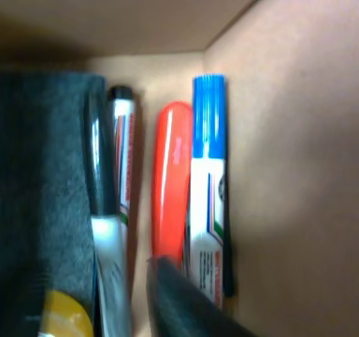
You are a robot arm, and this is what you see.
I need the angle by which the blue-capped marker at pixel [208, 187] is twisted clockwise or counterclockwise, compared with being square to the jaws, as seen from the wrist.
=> 0°.
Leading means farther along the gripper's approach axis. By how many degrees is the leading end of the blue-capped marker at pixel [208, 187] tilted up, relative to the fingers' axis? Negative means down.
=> 69
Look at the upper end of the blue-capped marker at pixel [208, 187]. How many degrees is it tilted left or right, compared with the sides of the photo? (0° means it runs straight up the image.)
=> 1° right.
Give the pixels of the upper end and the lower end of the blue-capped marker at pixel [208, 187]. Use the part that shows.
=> [210, 74] and [205, 305]
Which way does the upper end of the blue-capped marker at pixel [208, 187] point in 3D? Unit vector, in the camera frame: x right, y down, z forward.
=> [0.02, -1.00, -0.06]
